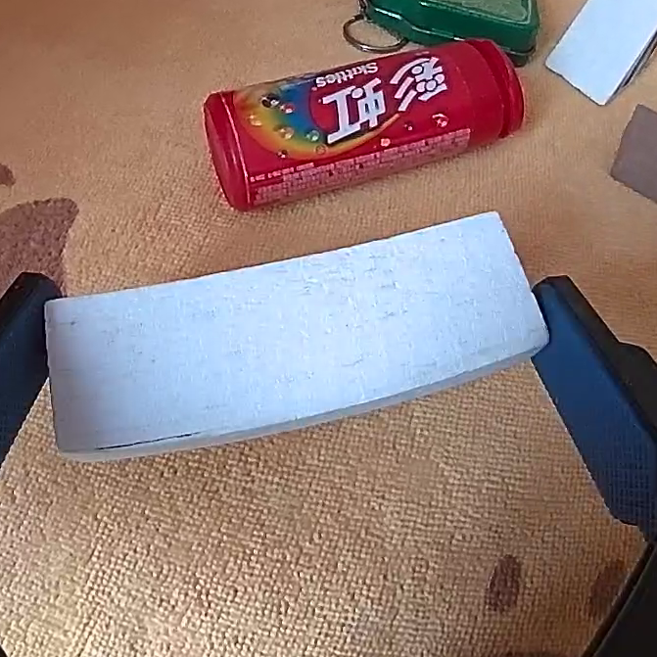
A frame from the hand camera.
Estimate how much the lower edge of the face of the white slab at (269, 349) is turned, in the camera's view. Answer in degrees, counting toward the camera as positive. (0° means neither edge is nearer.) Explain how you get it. Normal (right, down, forward): x=0.07, y=-0.28, z=-0.96
Result: 15
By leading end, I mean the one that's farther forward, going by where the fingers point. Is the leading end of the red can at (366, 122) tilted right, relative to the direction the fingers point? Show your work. Ends: right (518, 80); left (213, 163)
Axis, left to right (right, down, forward): x=0.92, y=-0.33, z=0.22
Fingers: x=-0.06, y=-0.59, z=0.81
Result: Yes.
